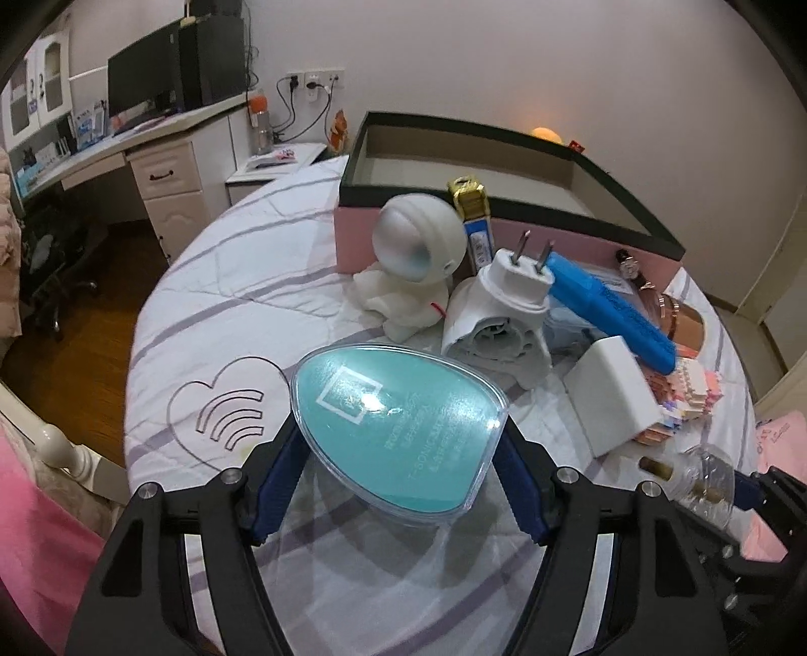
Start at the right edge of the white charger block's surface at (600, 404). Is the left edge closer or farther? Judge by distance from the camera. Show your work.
Normal (right, down, forward): [-0.98, 0.05, -0.19]
Result: Farther.
